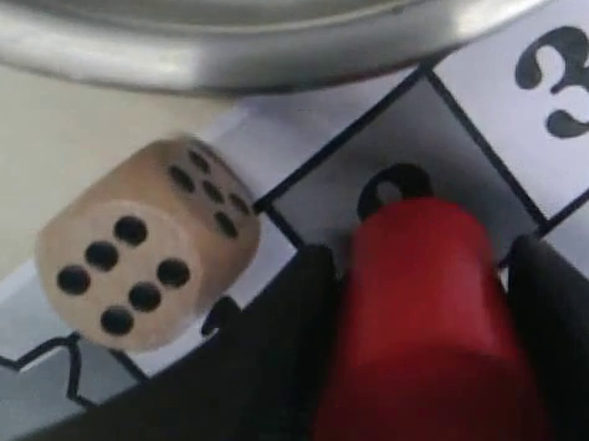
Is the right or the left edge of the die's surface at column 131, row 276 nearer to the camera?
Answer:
the right edge
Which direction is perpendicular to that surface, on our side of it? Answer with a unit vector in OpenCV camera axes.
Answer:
[-0.10, 0.31, -0.95]
